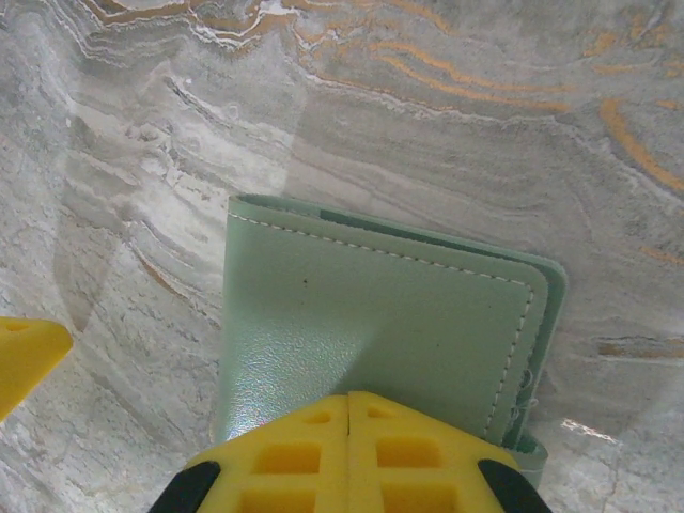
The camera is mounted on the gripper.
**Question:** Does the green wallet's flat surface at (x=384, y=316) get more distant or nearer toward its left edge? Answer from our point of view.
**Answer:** more distant

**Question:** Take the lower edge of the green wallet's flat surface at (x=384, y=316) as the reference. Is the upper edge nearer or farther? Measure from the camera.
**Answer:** nearer

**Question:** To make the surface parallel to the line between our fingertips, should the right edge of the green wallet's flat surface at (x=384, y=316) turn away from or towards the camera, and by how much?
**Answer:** turn it 16° away from the camera

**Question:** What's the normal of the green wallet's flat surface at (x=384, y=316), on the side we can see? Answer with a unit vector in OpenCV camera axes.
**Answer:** x=-0.28, y=0.23, z=-0.93

